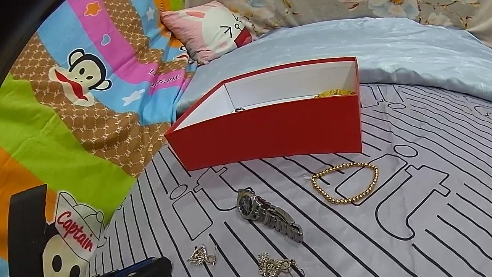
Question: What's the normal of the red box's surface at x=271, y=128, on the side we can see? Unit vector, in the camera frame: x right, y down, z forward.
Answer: x=-0.30, y=0.58, z=-0.76

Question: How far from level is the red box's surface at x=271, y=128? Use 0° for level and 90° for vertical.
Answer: 89°.

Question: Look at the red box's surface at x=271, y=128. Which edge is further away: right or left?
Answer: Left.

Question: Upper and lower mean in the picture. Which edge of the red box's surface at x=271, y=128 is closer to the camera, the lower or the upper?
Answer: Upper.

